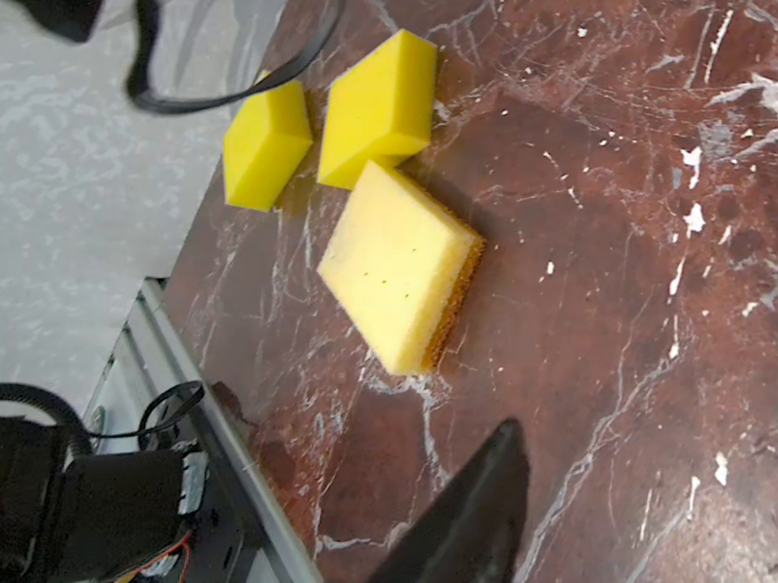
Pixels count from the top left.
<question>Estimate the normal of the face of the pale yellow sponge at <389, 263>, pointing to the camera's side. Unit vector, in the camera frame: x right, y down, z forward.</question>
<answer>[-0.86, -0.16, -0.49]</answer>
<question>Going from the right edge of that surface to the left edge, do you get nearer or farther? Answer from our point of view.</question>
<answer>Farther.</answer>
